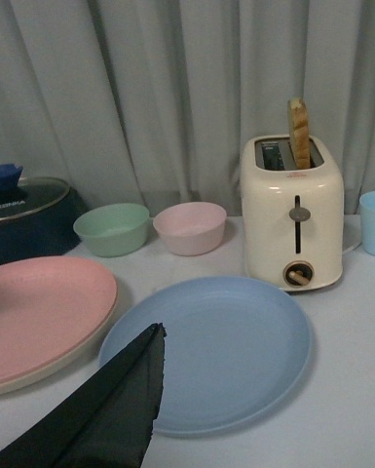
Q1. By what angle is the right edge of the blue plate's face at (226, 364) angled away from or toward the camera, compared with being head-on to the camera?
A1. 9 degrees toward

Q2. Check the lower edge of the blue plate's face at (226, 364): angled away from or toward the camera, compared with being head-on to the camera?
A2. toward

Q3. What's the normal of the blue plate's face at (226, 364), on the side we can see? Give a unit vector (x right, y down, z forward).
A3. [-0.16, -0.86, -0.48]

